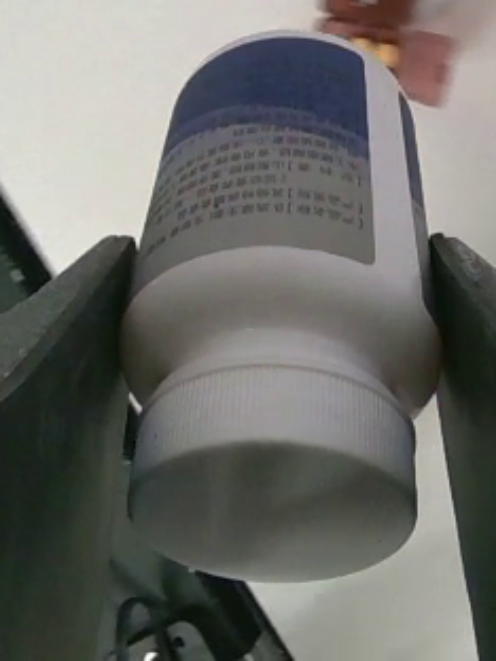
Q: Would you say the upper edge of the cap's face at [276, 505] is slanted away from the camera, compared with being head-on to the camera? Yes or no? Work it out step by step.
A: Normal (right, down, forward): [-0.05, 0.76, -0.65]
Result: No
